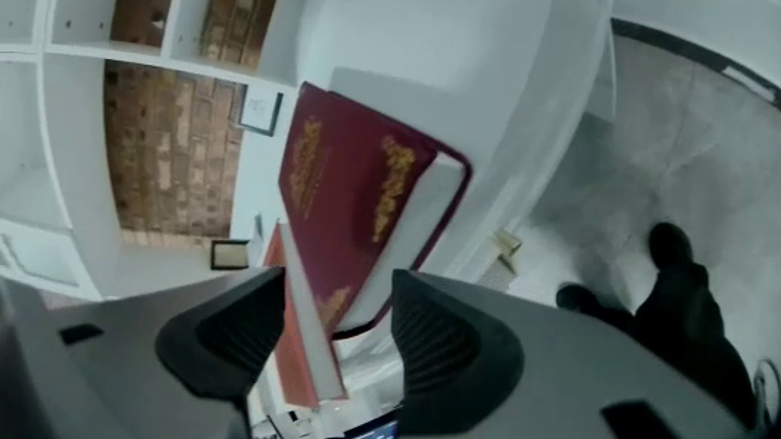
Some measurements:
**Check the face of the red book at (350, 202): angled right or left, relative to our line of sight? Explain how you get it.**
Normal (right, down, forward): x=-0.73, y=0.01, z=-0.68
Result: Left.

